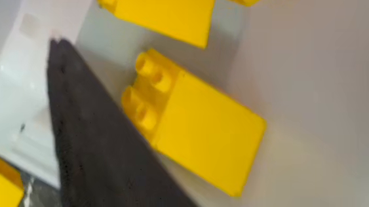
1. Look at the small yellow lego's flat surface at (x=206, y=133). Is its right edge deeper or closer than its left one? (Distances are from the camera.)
deeper
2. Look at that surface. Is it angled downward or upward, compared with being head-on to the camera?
down
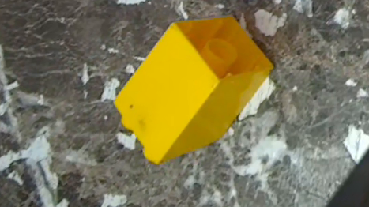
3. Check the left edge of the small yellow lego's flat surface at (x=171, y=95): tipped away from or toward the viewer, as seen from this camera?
away
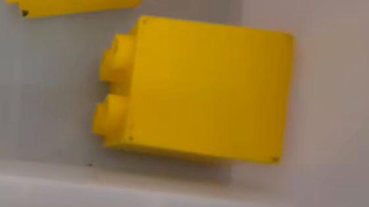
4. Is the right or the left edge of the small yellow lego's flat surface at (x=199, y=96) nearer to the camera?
left
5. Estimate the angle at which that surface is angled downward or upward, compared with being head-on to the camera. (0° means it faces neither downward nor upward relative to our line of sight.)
up by 8 deg
